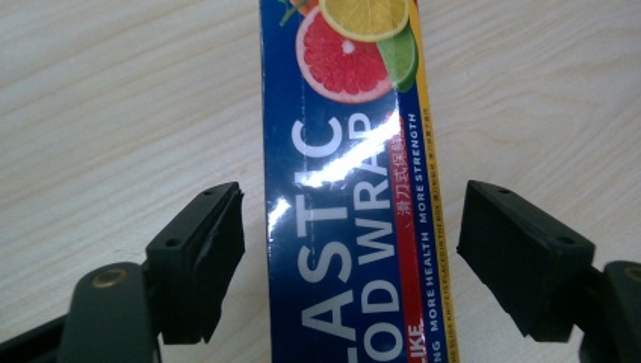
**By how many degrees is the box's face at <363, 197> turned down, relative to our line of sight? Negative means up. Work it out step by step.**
Normal (right, down, forward): x=0.02, y=-0.19, z=-0.98
Result: -8

